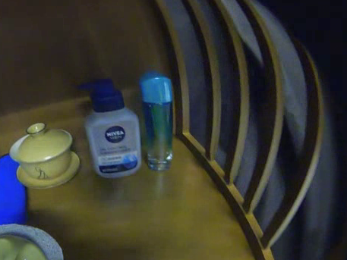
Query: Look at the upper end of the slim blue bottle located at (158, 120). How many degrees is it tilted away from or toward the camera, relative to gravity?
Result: toward by 4 degrees
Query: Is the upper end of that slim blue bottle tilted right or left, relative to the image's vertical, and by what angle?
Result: left by 2 degrees
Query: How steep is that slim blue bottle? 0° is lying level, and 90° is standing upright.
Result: 86 degrees
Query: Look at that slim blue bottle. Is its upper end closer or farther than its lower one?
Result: closer
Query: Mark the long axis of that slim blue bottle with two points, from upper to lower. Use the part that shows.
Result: (154, 71) and (157, 170)
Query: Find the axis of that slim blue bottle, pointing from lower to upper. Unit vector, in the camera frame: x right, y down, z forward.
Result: [0.08, -0.84, -0.54]
